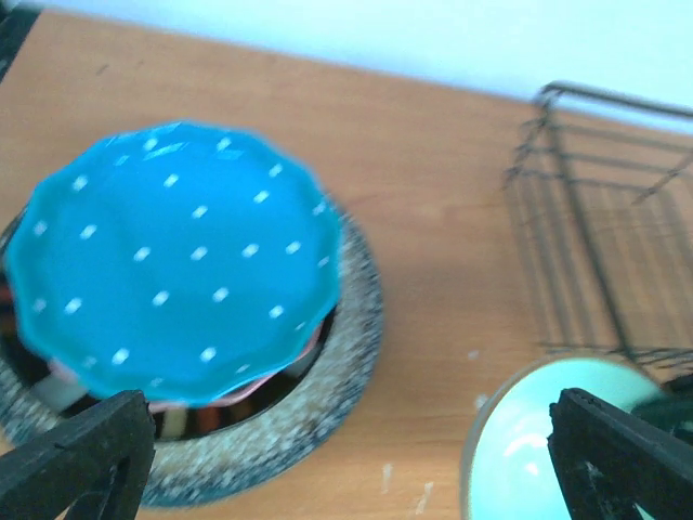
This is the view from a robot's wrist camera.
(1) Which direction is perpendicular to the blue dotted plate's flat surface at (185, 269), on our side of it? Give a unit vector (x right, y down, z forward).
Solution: x=0.22, y=-0.44, z=-0.87
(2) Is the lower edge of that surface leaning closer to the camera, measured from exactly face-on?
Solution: yes
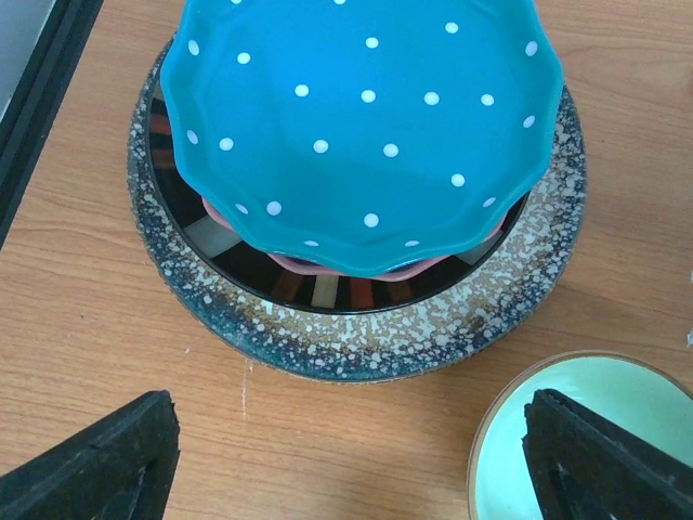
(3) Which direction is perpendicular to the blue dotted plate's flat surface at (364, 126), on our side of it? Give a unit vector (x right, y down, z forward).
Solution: x=0.01, y=-0.21, z=-0.98
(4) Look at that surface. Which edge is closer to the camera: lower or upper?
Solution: lower
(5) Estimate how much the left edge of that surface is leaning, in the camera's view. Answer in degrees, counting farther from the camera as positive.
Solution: -3
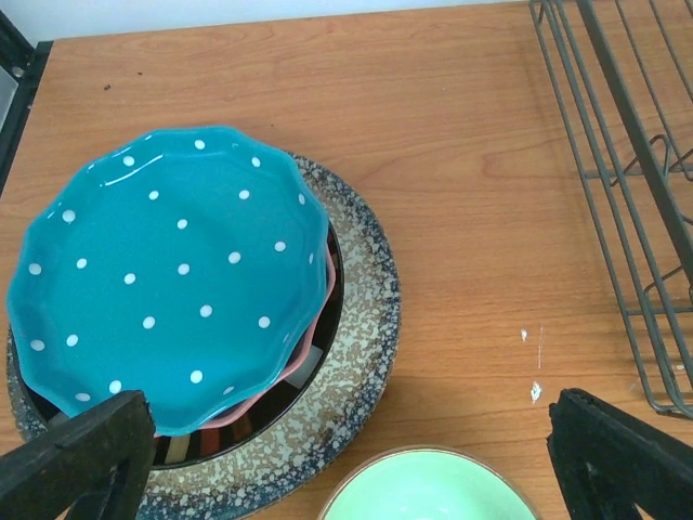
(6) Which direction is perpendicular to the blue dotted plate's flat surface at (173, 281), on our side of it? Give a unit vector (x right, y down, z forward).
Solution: x=-0.07, y=-0.36, z=-0.93
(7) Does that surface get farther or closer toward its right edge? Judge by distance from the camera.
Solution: closer
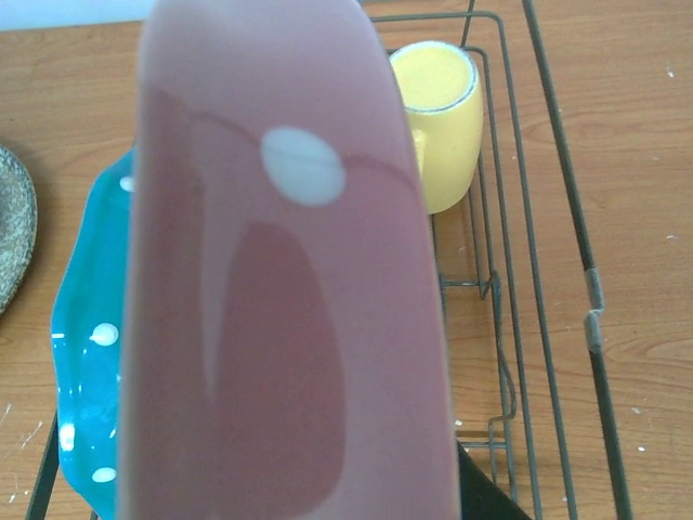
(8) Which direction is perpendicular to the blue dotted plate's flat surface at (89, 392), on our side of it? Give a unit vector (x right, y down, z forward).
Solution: x=0.19, y=-0.10, z=-0.98
